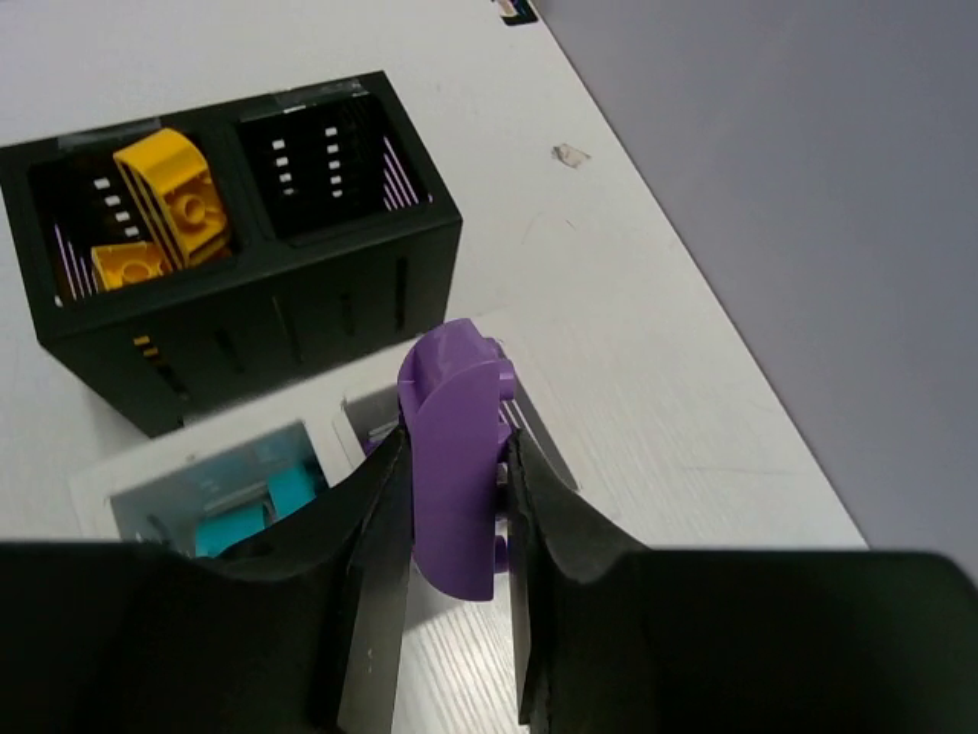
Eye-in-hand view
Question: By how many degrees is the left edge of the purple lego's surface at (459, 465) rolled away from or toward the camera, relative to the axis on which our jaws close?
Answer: 5° toward the camera

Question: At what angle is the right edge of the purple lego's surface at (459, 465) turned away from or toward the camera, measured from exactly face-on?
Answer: 3° away from the camera

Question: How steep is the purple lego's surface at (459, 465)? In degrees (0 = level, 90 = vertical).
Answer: 46°

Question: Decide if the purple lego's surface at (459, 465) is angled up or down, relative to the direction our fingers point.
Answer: up

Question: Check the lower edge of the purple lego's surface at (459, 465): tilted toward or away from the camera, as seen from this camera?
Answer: away from the camera

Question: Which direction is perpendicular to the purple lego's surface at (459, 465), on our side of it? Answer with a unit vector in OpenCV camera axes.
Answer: (0.09, 0.38, -0.92)

